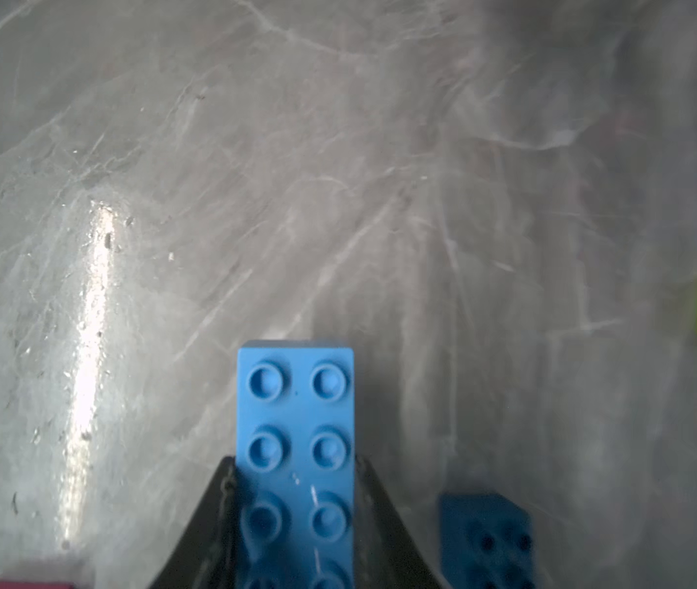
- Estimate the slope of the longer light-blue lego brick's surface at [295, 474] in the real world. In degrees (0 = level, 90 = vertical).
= 8 deg
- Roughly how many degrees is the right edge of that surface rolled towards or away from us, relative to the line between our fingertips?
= 2 deg towards us
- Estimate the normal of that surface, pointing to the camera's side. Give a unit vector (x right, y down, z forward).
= x=0.15, y=-0.09, z=-0.98
